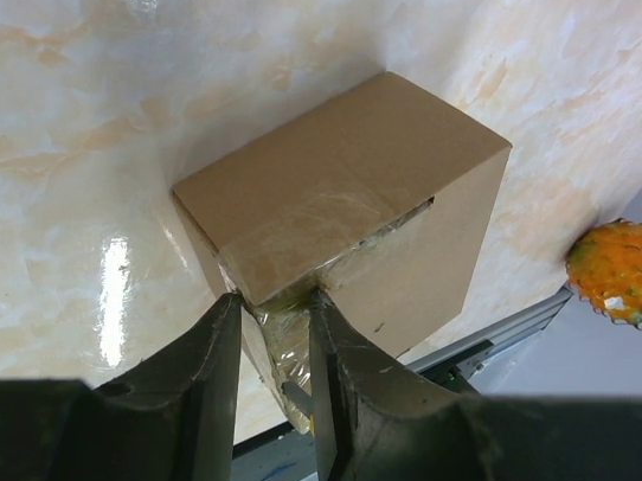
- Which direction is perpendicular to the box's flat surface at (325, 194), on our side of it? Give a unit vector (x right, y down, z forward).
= x=-0.06, y=-0.57, z=-0.82
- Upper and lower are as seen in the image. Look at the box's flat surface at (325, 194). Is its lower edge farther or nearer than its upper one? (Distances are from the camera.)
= Nearer.
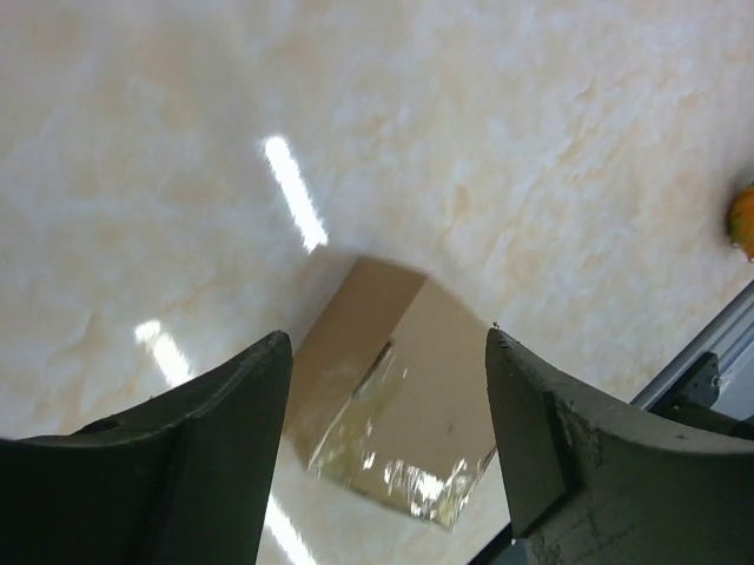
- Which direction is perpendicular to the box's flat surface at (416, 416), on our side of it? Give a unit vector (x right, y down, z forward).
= x=0.52, y=0.19, z=-0.83
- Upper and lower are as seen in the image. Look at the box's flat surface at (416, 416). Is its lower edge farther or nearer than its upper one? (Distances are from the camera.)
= Farther.
